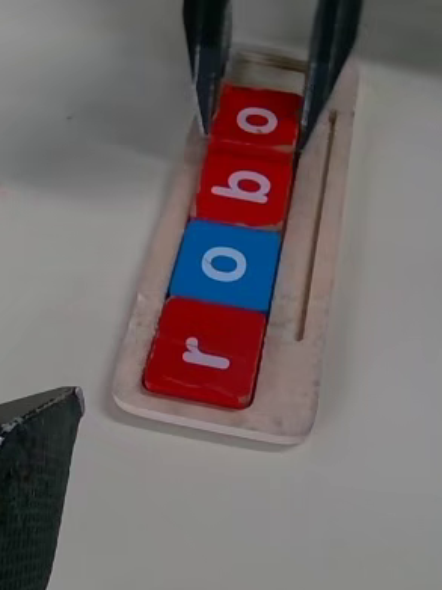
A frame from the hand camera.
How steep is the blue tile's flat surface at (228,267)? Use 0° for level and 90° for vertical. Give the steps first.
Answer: Normal (right, down, forward): x=0.06, y=-0.55, z=-0.83
Up: x=0.08, y=-0.54, z=-0.84
Result: 1 degree.
